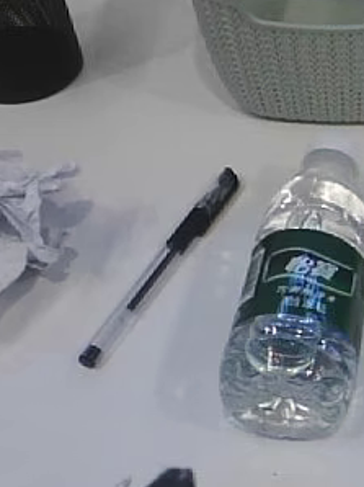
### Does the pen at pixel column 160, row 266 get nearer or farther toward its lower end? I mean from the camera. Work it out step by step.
Ends: lower column 84, row 366; upper column 234, row 171
Axis, upper to lower (right, down, forward): x=-0.53, y=0.71, z=-0.46
Result: Nearer.

